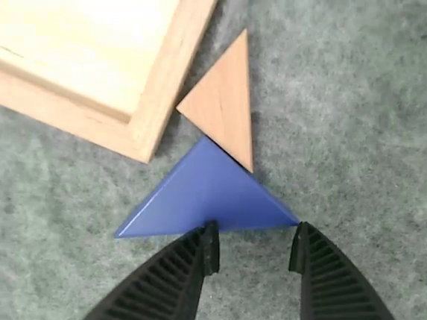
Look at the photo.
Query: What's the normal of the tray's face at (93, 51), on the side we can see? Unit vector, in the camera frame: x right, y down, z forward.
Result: [0.03, 0.12, -0.99]
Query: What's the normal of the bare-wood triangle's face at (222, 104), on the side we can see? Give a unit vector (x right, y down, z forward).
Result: [0.07, 0.10, -0.99]
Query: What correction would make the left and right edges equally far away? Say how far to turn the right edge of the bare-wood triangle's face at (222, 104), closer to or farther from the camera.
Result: Turn it 6 degrees closer to the camera
